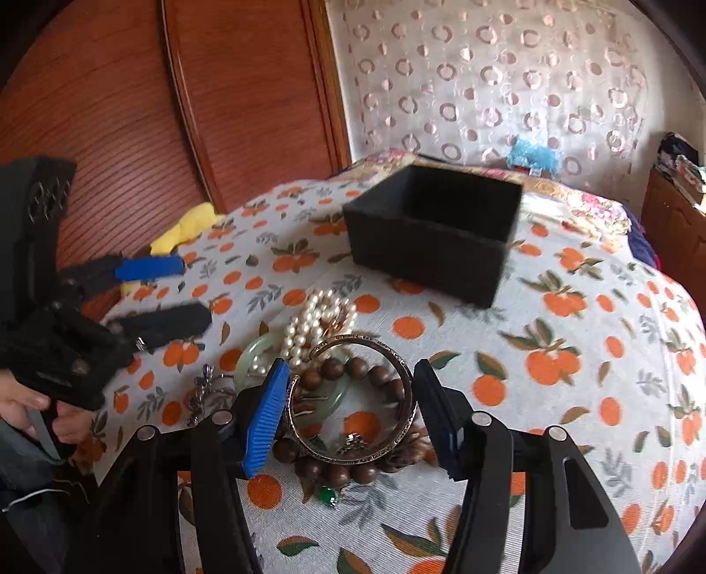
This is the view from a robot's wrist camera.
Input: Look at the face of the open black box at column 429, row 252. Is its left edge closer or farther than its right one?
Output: farther
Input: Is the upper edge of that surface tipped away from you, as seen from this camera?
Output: no
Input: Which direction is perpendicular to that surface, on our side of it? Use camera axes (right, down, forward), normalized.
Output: x=-0.58, y=0.61, z=-0.54
